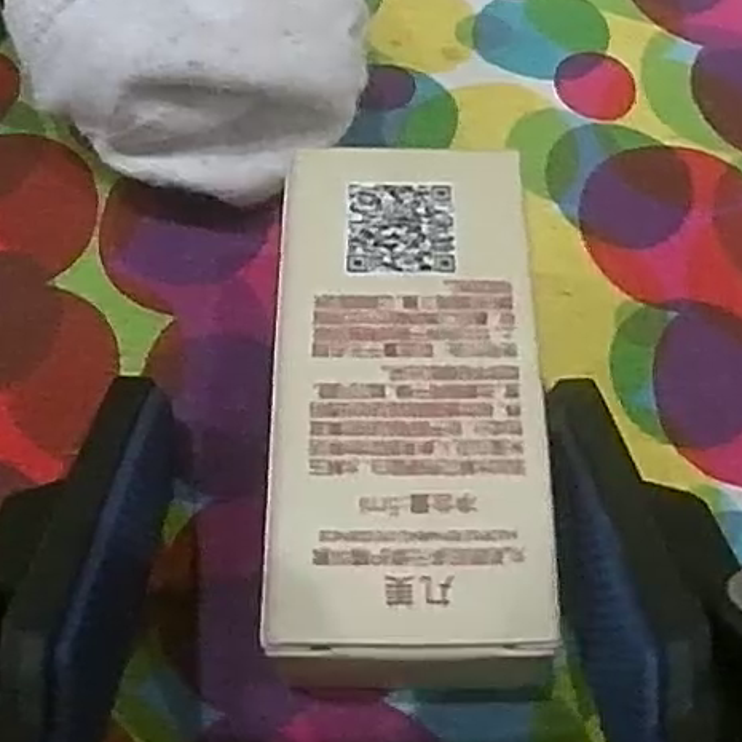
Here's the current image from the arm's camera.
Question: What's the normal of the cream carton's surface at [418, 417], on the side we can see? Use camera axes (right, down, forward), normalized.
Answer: [0.00, -0.37, -0.93]

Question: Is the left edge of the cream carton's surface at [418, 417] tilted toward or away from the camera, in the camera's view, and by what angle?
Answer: 3° toward

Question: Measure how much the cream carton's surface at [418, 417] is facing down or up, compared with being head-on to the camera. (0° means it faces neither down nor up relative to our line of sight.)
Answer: 19° up

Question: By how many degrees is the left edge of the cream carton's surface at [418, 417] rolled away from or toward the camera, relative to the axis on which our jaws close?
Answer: 1° away

